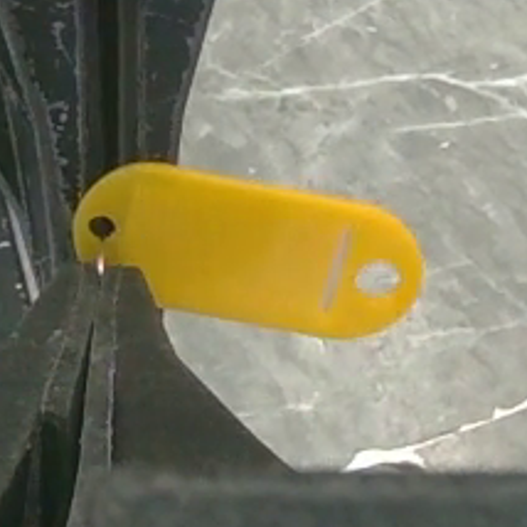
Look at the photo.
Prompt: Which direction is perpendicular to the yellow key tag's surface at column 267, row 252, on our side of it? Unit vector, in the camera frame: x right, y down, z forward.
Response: [0.15, 0.49, -0.86]

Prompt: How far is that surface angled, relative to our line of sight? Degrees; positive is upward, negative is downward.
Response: -29

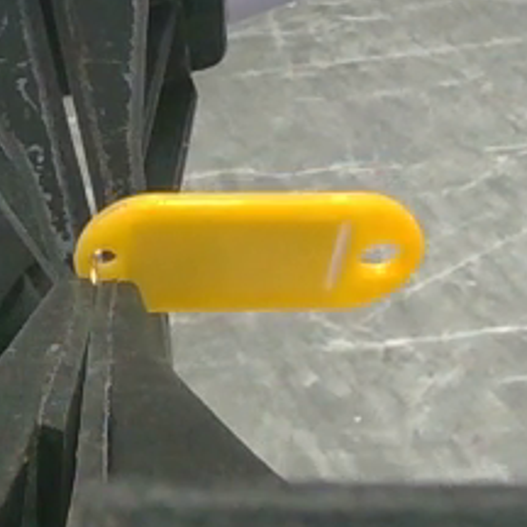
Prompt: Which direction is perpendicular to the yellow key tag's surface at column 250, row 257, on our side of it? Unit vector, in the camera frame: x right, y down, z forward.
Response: [0.19, 0.60, -0.78]

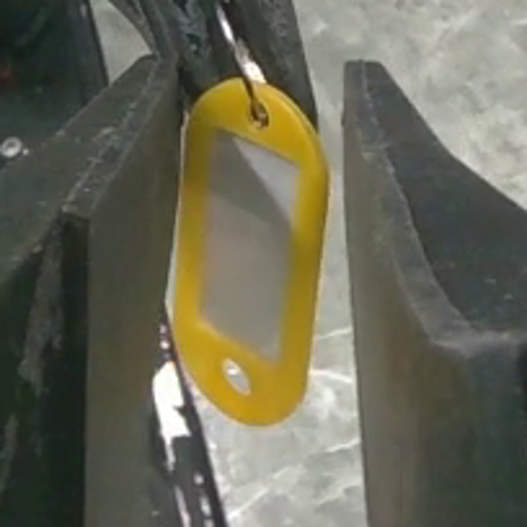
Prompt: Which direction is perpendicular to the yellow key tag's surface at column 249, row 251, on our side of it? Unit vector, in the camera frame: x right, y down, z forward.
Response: [-0.51, 0.35, -0.78]

